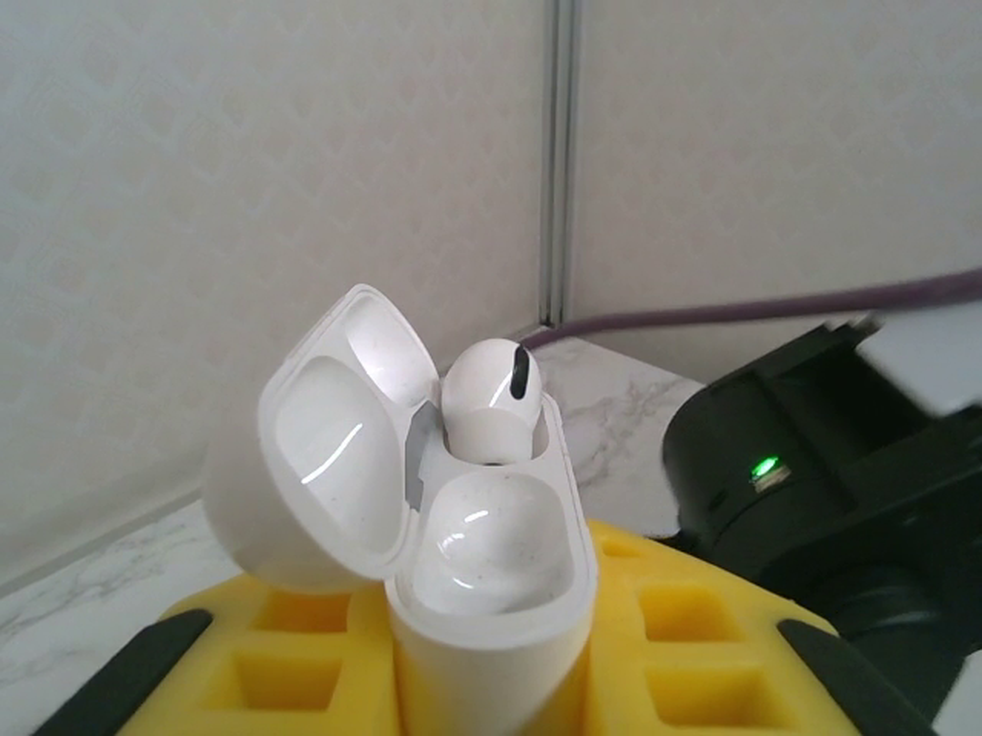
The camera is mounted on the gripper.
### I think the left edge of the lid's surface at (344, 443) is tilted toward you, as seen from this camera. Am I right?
yes

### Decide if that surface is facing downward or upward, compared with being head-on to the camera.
upward

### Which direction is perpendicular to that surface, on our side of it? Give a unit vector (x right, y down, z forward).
(0.78, -0.56, -0.28)

